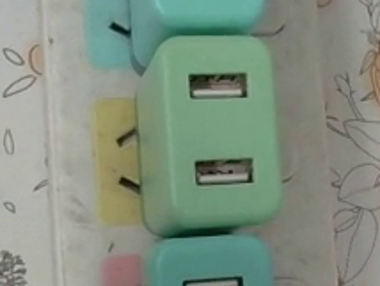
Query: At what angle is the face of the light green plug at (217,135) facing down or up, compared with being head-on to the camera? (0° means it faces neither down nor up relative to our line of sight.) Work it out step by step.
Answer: Normal (right, down, forward): [0.15, -0.18, -0.97]
Result: 11 deg up
